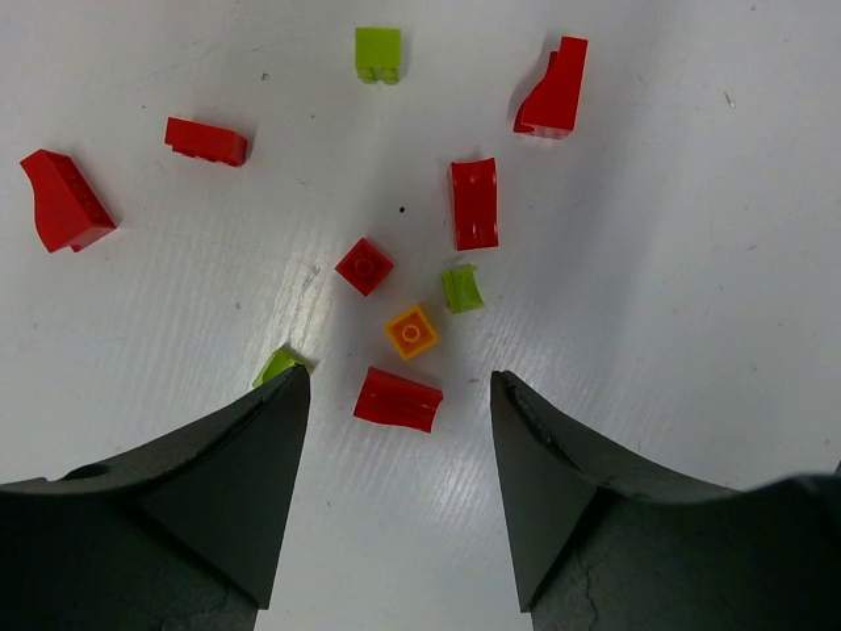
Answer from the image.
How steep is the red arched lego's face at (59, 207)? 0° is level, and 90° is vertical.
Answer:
2°
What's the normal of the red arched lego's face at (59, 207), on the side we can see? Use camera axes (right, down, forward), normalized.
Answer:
(0.05, 0.11, -0.99)
